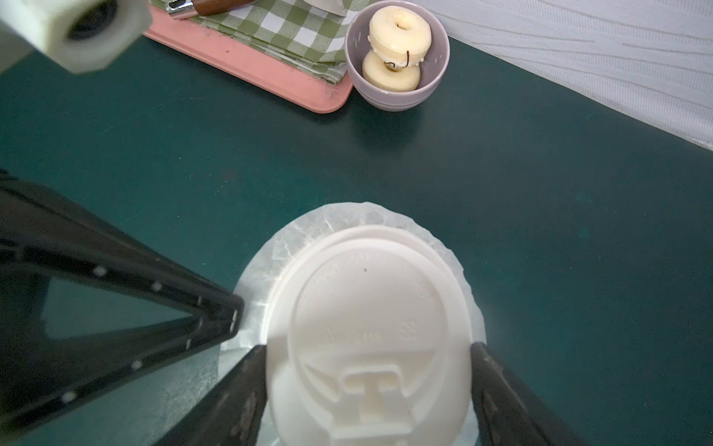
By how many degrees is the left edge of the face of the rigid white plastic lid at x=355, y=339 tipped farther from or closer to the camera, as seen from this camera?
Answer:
closer by 3 degrees
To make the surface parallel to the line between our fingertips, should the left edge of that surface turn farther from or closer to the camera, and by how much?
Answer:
turn it farther from the camera by 4 degrees
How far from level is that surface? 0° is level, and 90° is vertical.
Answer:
11 degrees
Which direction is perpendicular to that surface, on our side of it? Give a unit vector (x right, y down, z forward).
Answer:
x=0.06, y=-0.40, z=-0.91
